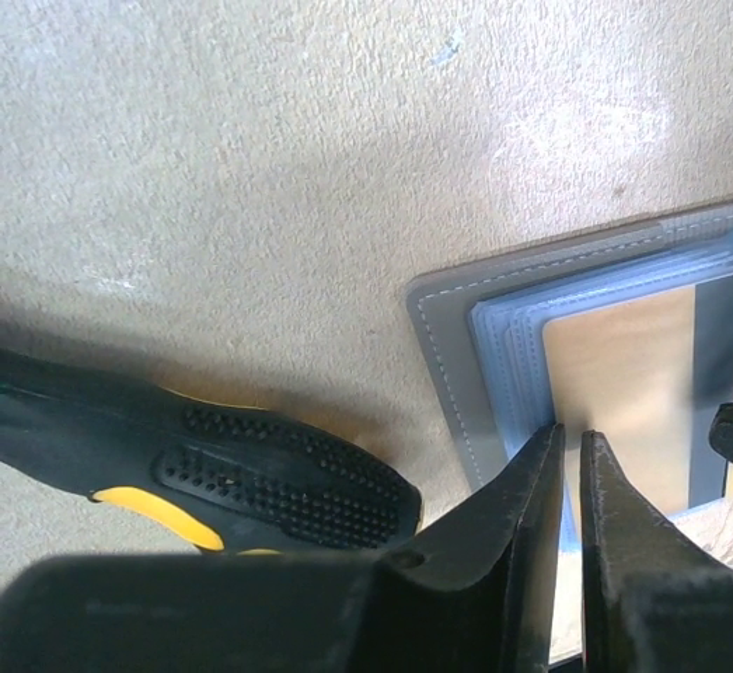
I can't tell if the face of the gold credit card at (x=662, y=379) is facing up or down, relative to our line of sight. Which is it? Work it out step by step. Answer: Normal (right, down, forward): (-0.01, 0.56, -0.83)
Result: Down
